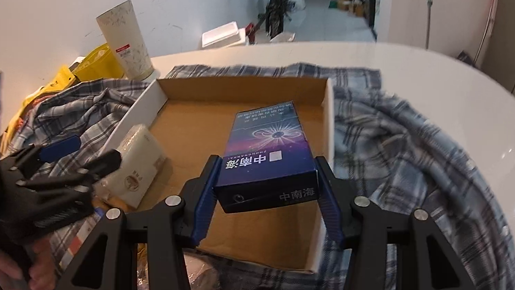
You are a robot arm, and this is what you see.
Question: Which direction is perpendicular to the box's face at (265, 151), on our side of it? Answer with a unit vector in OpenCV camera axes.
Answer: [-0.21, -0.82, -0.54]

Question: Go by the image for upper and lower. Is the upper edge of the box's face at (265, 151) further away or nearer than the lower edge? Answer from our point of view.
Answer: further away

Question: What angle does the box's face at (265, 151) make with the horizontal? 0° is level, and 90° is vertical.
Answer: 19°

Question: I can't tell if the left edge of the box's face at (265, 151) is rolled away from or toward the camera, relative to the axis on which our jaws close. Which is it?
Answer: away from the camera

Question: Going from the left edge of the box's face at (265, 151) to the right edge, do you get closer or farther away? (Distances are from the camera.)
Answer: closer

